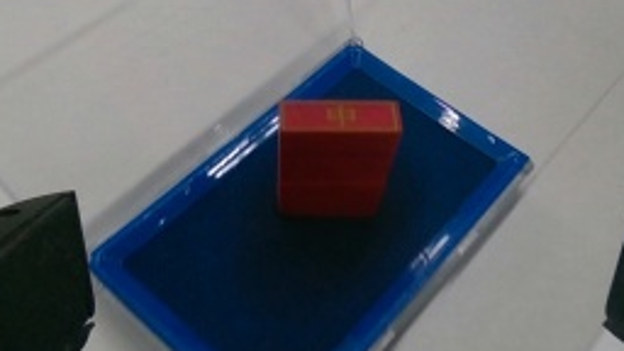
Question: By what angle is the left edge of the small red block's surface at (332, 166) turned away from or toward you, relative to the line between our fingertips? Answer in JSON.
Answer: {"direction": "toward", "degrees": 1}

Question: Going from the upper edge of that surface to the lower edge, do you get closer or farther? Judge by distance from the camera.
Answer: Farther.

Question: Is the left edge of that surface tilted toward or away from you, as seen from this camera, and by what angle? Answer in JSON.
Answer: {"direction": "toward", "degrees": 3}

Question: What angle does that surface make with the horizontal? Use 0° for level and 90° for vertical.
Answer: 90°.

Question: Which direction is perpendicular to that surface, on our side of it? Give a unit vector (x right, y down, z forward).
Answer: x=0.01, y=0.82, z=-0.58

